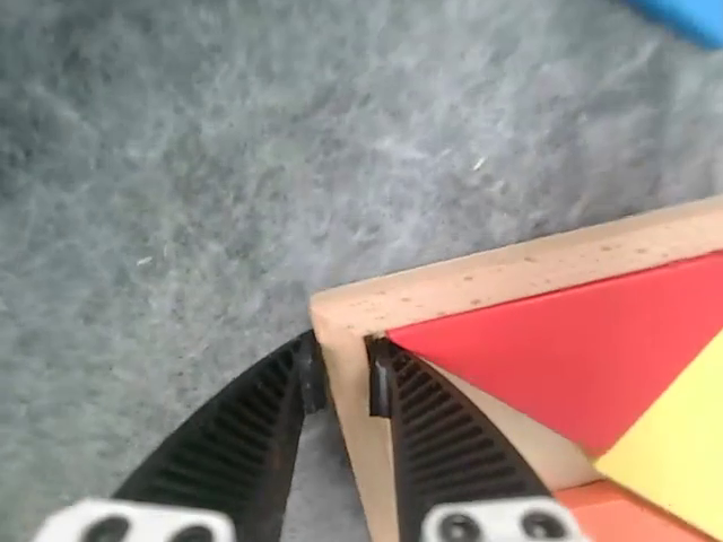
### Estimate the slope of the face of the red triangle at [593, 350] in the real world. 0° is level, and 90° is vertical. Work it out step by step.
Normal (right, down, forward): (0.06, 0.37, -0.93)
Up: (0.10, 0.35, -0.93)
Result: 2 deg

